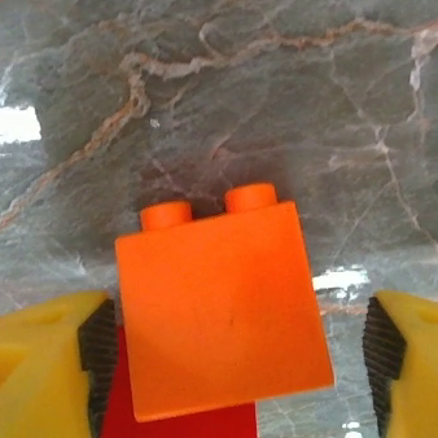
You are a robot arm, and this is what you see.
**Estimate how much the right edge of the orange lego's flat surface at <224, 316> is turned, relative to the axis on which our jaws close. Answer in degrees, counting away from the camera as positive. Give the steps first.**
Normal (right, down, forward): [-0.17, -0.14, -0.98]
Line between the fingertips: [1.00, 0.00, -0.04]
Result: -8

